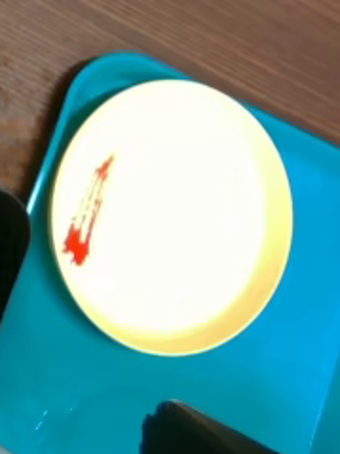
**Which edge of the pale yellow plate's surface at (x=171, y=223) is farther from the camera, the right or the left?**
the right edge

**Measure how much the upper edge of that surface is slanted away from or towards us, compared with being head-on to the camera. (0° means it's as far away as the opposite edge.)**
towards us by 2 degrees

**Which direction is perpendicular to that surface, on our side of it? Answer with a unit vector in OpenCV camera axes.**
(0.62, 0.03, -0.78)

